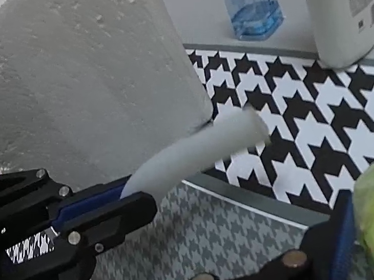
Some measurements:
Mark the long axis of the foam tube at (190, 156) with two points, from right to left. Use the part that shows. (262, 116) and (121, 198)
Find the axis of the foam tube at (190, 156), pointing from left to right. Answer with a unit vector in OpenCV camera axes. (0.77, -0.42, -0.48)
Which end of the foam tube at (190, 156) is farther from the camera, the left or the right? left
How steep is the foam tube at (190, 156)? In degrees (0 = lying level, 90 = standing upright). 9 degrees
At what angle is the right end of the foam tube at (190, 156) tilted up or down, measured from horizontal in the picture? 30 degrees up
